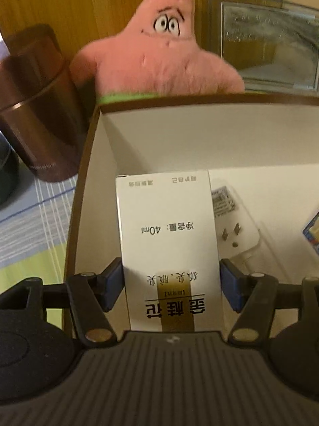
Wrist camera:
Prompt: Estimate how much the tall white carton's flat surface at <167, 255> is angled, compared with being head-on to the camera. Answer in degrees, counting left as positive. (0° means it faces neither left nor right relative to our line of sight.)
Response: -2

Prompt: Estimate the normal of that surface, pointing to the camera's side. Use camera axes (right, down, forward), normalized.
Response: (0.01, -0.15, -0.99)

